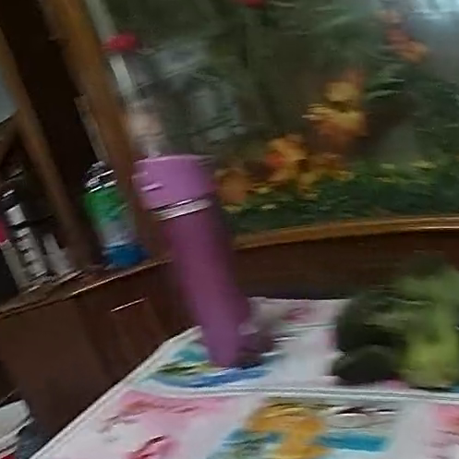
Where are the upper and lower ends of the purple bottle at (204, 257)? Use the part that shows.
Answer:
(169, 151) and (237, 365)
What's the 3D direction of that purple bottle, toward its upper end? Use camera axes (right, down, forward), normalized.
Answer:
x=-0.26, y=-0.96, z=-0.14
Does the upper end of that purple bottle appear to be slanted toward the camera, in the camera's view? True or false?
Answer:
True.
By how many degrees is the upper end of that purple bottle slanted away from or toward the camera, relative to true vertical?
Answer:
Toward by 1°.
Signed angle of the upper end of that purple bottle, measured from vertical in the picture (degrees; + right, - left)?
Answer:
-17
